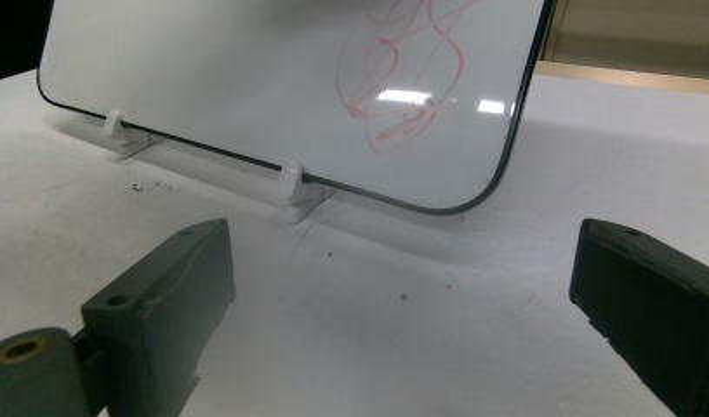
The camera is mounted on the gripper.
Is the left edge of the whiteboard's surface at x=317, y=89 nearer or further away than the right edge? Further away.
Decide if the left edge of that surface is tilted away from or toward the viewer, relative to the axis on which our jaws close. Away from the viewer.
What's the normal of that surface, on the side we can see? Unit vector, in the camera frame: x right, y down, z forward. [-0.43, -0.06, -0.90]
